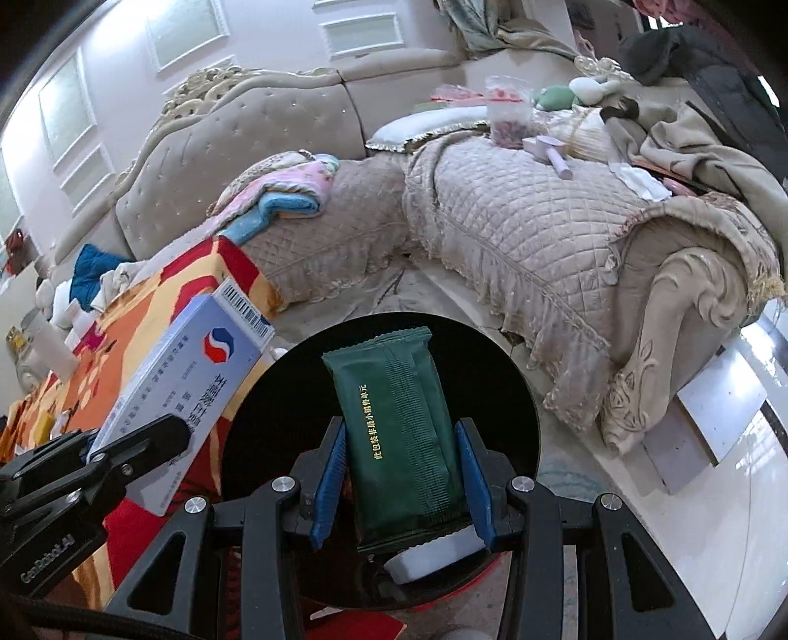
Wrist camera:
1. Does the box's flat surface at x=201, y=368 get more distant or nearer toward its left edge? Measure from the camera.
nearer
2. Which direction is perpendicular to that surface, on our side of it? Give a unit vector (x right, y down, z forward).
[0.81, -0.11, -0.57]
